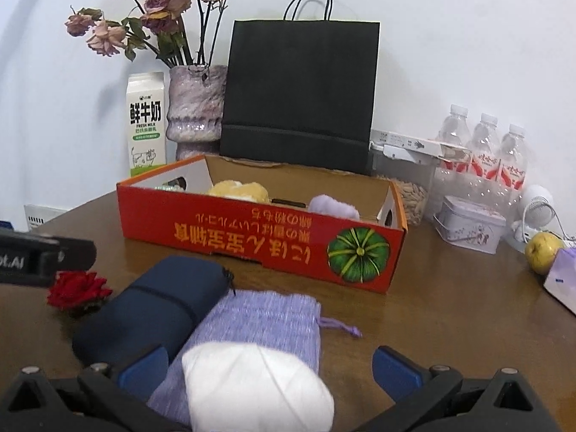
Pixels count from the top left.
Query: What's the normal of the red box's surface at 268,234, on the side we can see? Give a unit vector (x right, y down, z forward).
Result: (-0.26, 0.35, -0.90)
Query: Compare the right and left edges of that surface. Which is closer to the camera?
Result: Right
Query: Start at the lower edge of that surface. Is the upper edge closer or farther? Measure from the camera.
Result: Closer
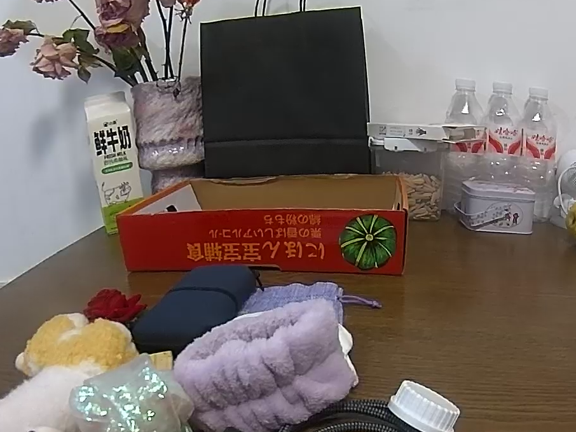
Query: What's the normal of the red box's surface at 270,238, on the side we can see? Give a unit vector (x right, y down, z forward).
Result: (-0.19, 0.28, -0.94)
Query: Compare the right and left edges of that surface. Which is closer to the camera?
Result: Right
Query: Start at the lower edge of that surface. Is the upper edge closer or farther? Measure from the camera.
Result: Closer
